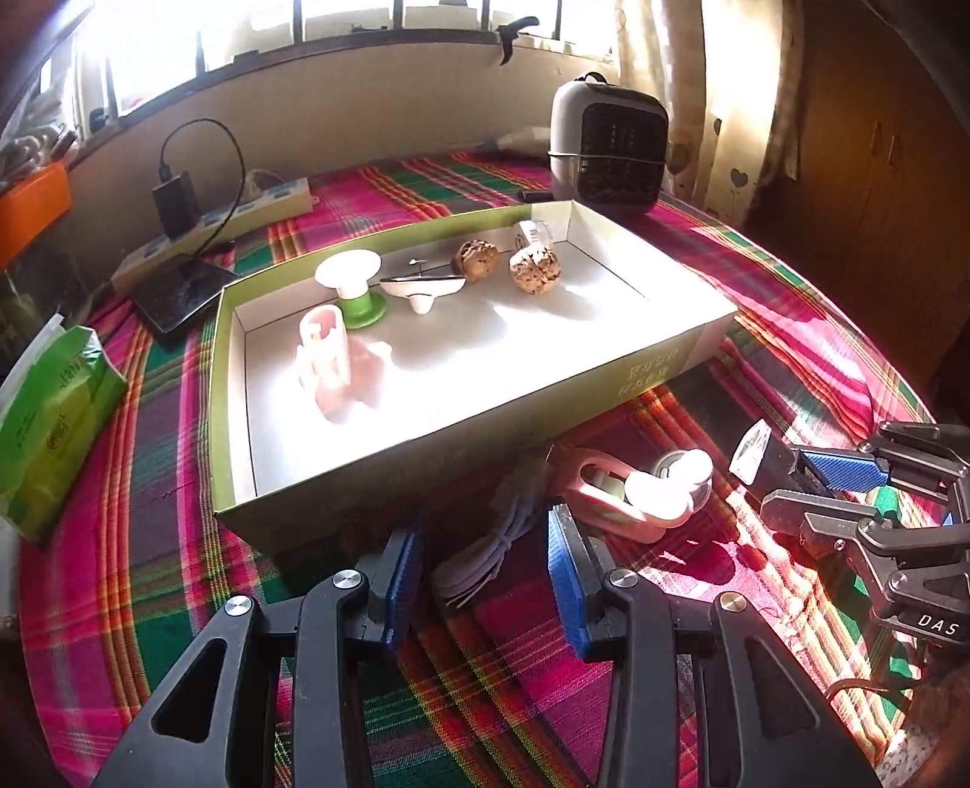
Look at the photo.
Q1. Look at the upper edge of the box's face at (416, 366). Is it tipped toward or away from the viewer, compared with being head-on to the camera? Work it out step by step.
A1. Normal (right, down, forward): (0.04, -0.65, -0.76)
Result: away

